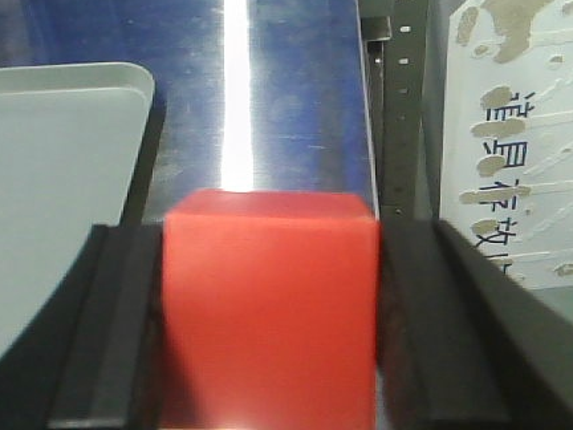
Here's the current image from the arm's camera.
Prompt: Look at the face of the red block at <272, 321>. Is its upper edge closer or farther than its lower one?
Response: closer

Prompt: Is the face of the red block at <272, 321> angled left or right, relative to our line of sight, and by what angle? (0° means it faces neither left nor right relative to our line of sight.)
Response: right by 2°

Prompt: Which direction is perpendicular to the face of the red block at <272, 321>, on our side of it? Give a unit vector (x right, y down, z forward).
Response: [0.05, 0.30, -0.95]

